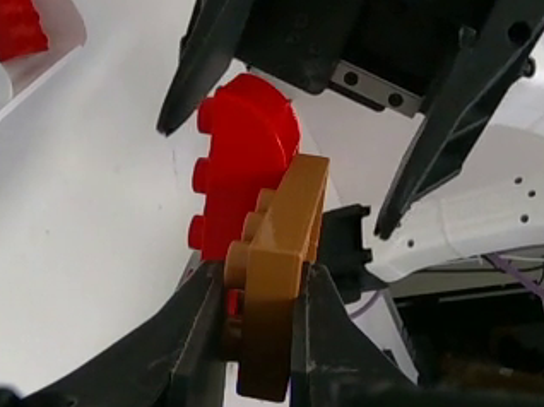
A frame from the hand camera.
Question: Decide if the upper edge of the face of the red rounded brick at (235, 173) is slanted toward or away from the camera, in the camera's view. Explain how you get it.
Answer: Normal (right, down, forward): [-0.22, 0.33, -0.92]
Result: toward the camera

